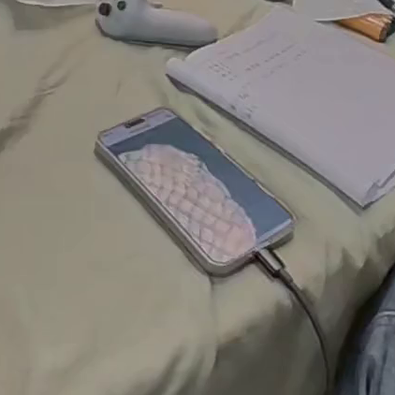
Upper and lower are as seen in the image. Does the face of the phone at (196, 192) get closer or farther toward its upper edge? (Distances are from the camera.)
farther

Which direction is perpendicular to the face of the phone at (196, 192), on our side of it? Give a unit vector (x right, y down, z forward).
[0.08, -0.72, -0.69]

